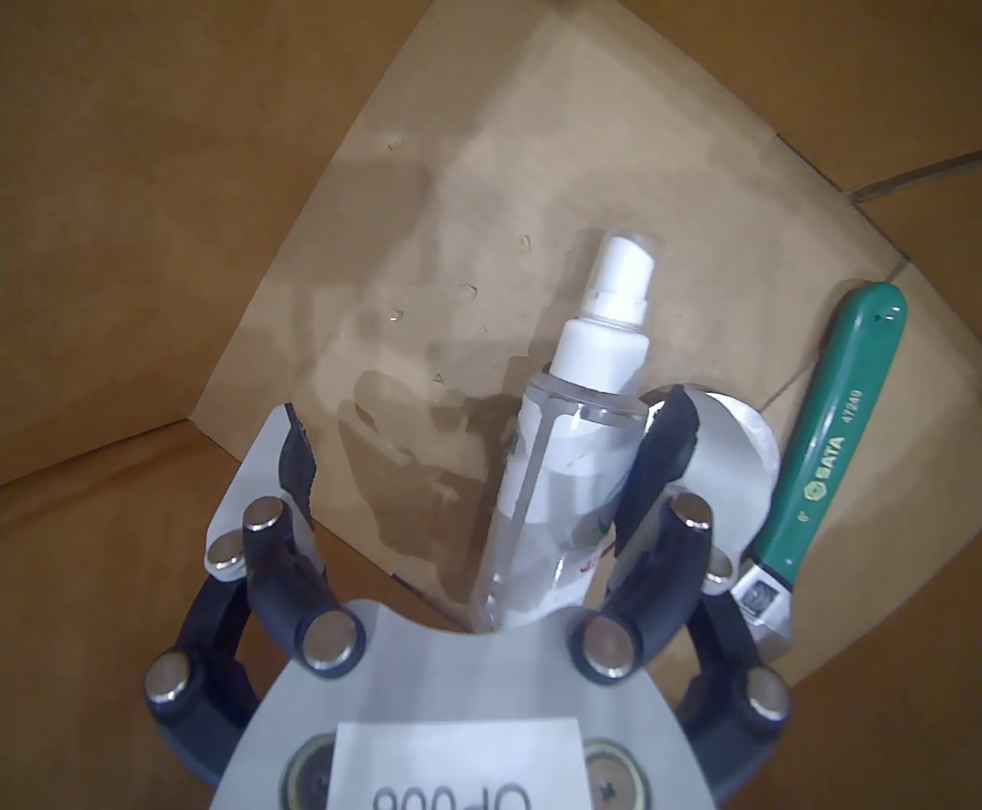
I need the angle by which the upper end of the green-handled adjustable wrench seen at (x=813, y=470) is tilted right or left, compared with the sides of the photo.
21° right
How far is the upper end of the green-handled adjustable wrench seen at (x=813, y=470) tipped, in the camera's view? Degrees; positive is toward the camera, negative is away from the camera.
17
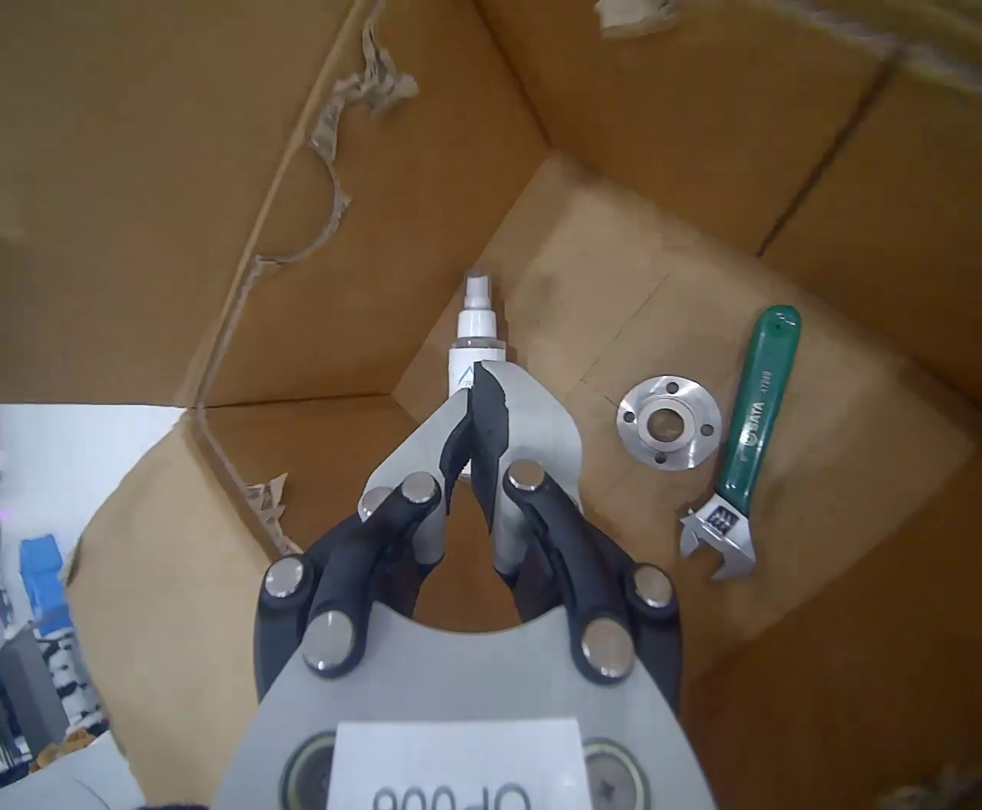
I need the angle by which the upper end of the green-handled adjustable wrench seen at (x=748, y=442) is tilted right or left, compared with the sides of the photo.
16° right
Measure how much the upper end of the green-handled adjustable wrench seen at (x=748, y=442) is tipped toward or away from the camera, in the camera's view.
8° toward
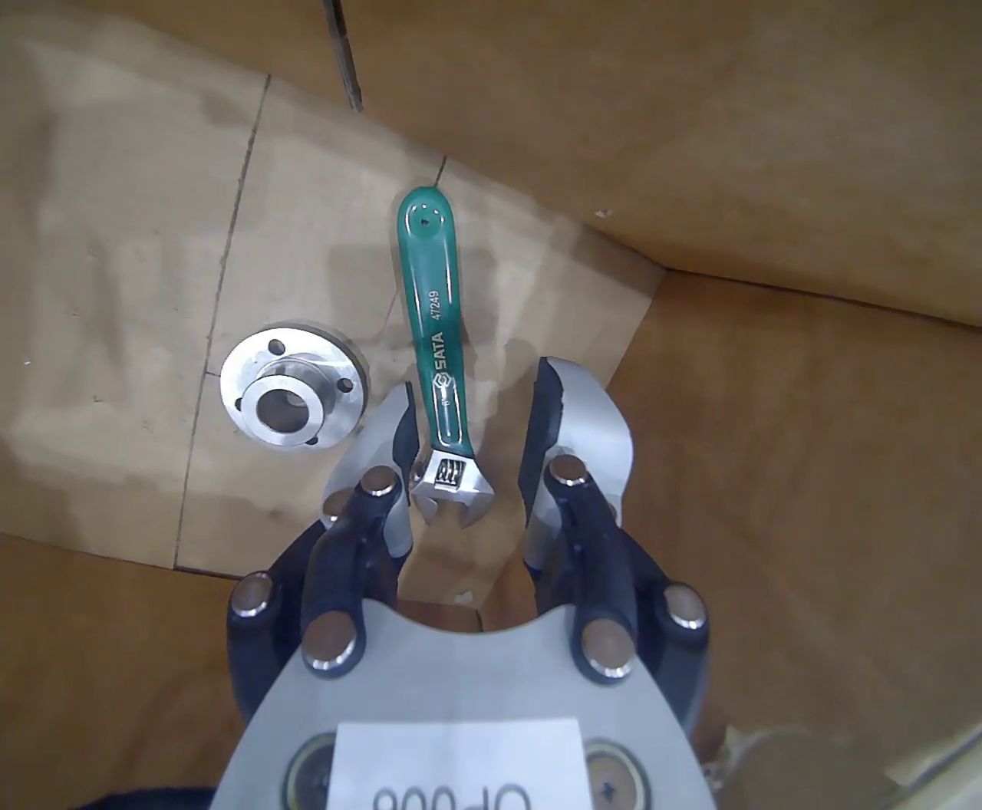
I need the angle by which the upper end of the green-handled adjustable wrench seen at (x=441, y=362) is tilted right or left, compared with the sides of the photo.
5° left
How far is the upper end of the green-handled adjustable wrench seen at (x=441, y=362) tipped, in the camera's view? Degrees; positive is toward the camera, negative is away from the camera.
24
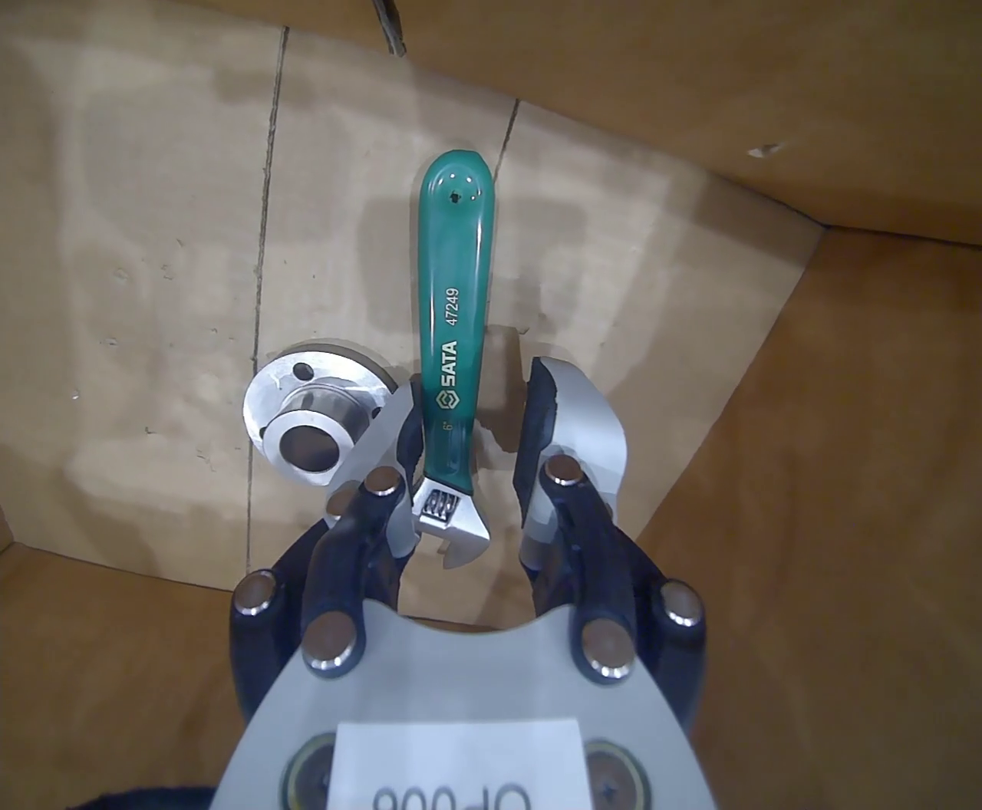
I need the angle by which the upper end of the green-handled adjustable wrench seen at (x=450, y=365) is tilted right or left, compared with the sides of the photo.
3° right
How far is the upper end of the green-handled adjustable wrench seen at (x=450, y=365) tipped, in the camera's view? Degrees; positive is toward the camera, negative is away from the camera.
26
